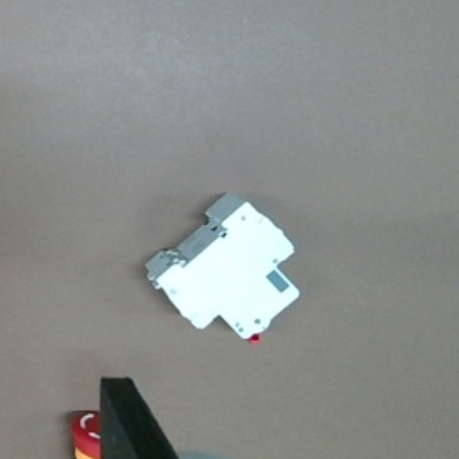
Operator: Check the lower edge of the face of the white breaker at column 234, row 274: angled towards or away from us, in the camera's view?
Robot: Away from us.
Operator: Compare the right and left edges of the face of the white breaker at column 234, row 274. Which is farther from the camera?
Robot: The right edge.
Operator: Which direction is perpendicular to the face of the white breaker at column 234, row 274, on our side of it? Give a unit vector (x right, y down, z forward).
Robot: [0.31, 0.21, -0.93]
